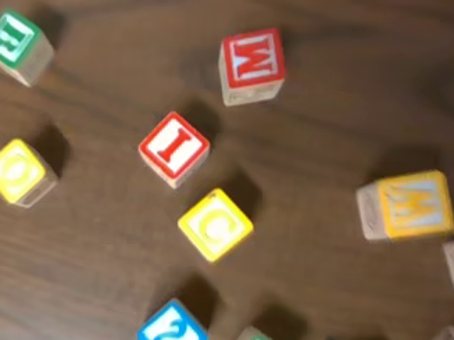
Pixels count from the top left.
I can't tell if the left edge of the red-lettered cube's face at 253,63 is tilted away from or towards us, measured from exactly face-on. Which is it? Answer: Towards
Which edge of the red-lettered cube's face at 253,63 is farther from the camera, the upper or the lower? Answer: Upper
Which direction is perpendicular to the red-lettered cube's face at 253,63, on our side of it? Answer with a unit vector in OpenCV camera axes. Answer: (0.10, -0.16, -0.98)
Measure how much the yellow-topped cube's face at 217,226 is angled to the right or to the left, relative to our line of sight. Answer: Right by 4°
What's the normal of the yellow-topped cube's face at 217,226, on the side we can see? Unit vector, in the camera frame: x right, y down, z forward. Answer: (0.08, -0.18, -0.98)
